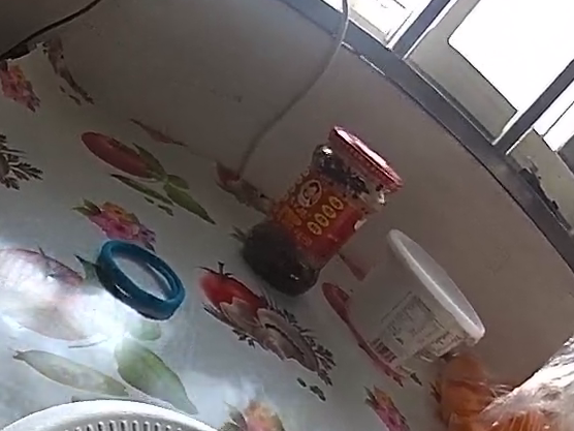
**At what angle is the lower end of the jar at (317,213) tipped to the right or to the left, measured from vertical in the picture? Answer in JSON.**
{"direction": "left", "degrees": 38}

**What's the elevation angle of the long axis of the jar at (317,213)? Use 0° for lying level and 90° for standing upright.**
88 degrees.

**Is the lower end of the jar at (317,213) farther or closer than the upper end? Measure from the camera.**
Farther.

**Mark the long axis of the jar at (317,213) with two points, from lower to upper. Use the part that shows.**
(264,279) and (369,147)

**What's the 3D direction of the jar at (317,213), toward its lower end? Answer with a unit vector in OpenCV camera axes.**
[-0.59, 0.77, 0.25]

